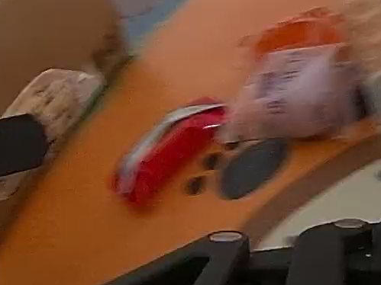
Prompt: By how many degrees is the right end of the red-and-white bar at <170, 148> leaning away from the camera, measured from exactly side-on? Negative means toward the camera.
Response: 4

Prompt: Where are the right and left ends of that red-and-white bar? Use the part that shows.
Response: <222, 102> and <119, 195>

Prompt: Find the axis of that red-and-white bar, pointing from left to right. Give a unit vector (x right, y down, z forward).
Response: x=0.76, y=-0.65, z=0.10

